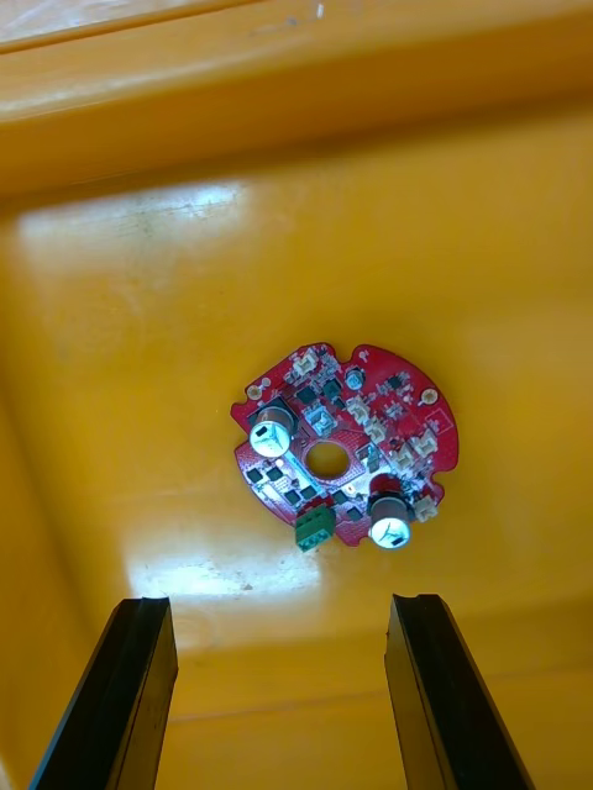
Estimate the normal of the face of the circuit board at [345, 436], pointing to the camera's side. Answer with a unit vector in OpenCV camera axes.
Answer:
x=-0.11, y=0.36, z=-0.93
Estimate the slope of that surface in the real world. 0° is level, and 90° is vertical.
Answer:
8 degrees
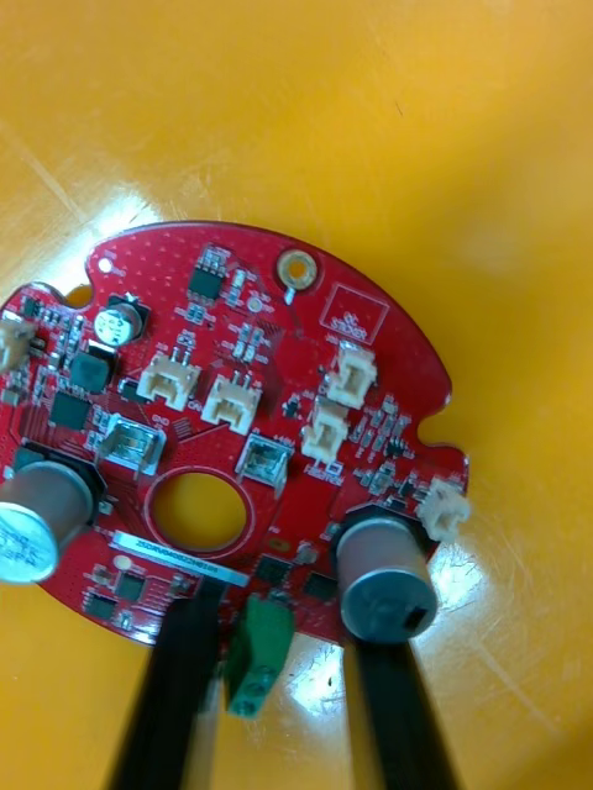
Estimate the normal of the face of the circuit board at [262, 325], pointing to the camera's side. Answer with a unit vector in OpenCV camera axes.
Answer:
x=-0.02, y=0.30, z=-0.95
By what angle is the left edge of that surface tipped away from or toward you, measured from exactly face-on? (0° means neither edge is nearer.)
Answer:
Away by 5 degrees
